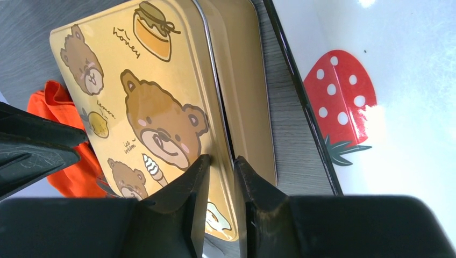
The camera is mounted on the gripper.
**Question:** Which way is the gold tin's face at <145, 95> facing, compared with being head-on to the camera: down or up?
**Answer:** Down.

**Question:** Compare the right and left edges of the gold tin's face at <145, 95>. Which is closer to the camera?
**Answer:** The right edge.

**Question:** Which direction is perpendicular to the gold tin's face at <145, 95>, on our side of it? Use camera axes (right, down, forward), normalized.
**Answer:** [-0.53, 0.45, -0.72]

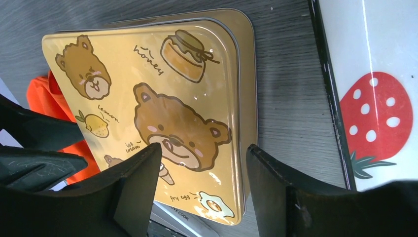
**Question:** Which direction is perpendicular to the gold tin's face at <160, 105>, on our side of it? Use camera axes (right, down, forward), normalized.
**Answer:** [-0.44, 0.50, -0.74]

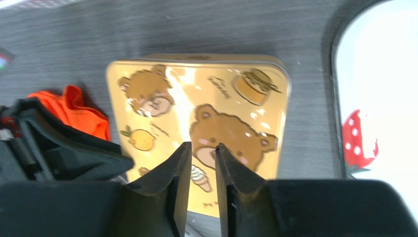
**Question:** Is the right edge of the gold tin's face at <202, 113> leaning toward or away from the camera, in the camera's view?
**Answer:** Toward the camera.

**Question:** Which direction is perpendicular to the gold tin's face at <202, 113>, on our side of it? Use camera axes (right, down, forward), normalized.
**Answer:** [-0.34, 0.38, -0.86]

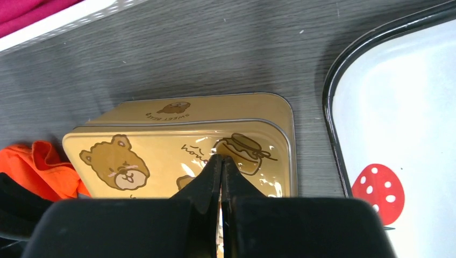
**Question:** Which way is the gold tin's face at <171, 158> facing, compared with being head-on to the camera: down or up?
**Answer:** Down.

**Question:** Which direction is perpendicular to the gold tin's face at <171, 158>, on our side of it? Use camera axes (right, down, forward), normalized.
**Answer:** [-0.26, 0.44, -0.86]

